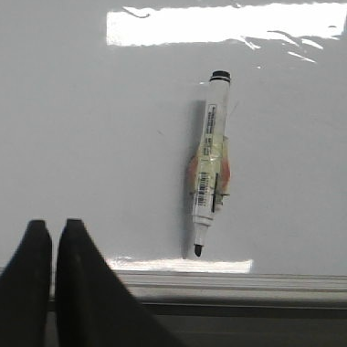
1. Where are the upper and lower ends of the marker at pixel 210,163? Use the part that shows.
221,71 and 199,256
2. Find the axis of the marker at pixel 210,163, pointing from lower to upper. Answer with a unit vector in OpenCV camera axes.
x=0.15, y=-0.96, z=0.23
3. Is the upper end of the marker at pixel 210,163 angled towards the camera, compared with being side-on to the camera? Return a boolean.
false
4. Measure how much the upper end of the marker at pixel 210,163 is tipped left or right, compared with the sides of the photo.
right by 7 degrees
